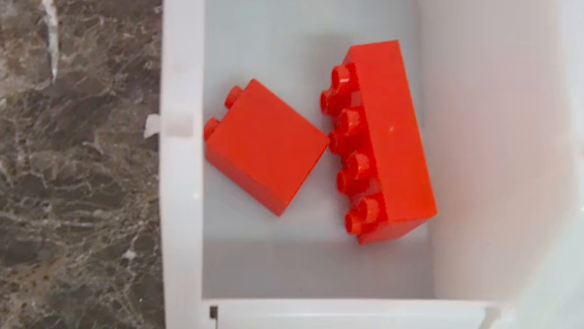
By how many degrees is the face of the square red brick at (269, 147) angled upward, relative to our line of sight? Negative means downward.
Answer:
23
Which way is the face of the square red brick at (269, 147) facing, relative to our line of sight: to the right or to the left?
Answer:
Right
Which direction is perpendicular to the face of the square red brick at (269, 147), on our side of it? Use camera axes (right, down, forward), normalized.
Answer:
(0.18, -0.36, -0.91)
